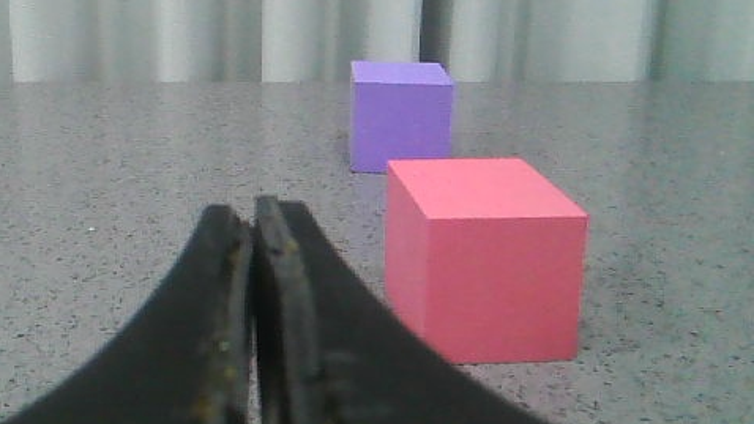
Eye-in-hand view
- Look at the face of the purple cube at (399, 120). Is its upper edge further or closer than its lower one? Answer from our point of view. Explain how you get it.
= Normal (right, down, forward): (0.07, 0.41, -0.91)
Result: Closer.
